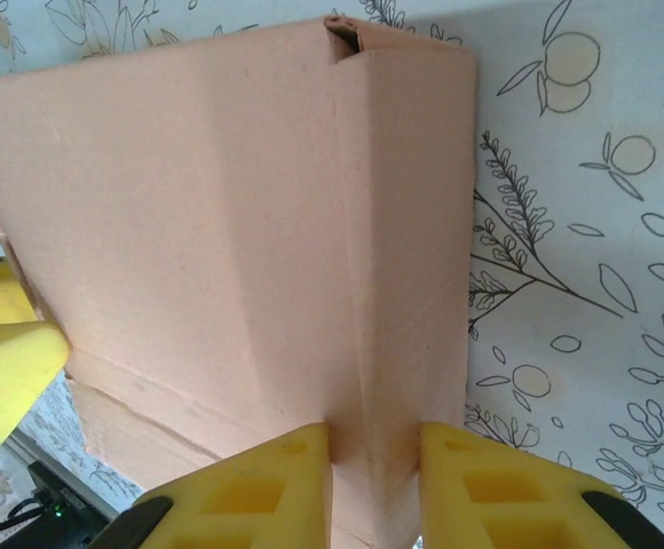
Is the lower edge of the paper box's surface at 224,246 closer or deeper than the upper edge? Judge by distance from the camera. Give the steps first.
Normal (right, down, forward): x=-0.61, y=0.35, z=-0.71
Result: Deeper
